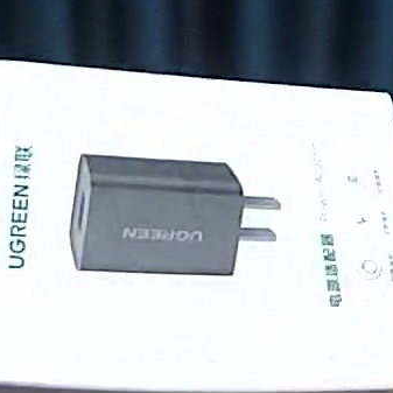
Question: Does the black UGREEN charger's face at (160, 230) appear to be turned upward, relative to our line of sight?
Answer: no

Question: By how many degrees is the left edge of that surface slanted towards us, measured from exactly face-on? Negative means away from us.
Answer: 8

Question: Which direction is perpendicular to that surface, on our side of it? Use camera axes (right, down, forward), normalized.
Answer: [0.17, 0.26, -0.95]

